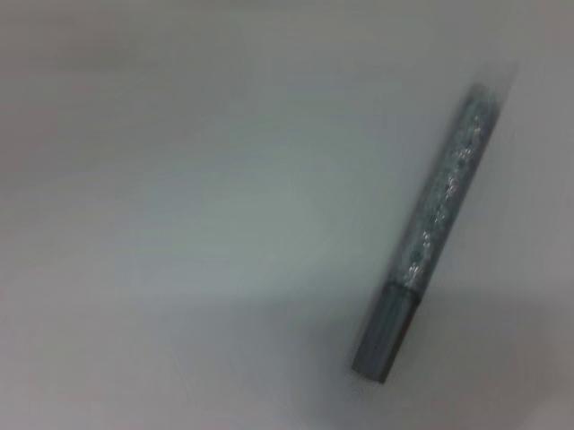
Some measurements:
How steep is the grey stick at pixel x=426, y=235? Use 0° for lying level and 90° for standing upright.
1°
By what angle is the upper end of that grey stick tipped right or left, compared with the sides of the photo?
Right by 24°
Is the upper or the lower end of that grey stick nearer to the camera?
Lower
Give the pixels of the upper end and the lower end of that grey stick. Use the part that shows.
x=491, y=86 and x=364, y=378
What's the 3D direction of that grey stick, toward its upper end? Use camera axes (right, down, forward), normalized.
(0.44, -0.87, 0.21)
